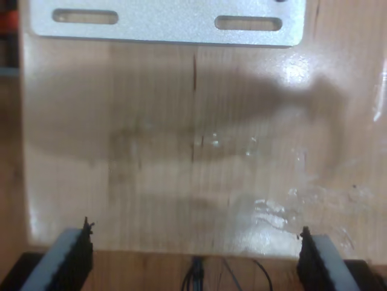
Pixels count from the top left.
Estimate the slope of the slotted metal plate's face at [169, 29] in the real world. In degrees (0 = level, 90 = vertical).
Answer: 3 deg
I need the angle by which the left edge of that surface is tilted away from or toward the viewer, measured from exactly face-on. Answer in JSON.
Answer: {"direction": "away", "degrees": 5}
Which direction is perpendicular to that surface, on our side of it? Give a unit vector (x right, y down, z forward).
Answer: (-0.03, 0.26, -0.97)
